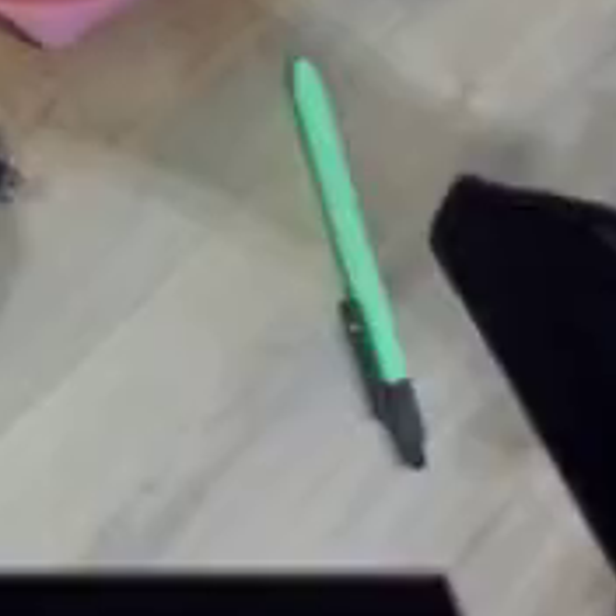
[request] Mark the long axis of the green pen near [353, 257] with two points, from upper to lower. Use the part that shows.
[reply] [300, 57] and [409, 469]
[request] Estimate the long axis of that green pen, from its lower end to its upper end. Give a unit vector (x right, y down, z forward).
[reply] [-0.22, -0.92, -0.33]
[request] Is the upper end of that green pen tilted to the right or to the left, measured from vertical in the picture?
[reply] Left.
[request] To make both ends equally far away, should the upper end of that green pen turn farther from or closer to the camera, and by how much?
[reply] Turn it farther from the camera by 18°.
